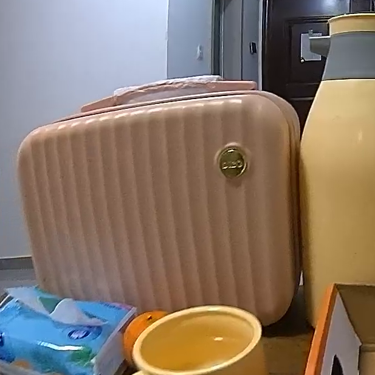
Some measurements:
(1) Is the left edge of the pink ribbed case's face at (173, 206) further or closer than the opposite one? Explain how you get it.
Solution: Normal (right, down, forward): [-0.32, 0.20, -0.93]
Result: further
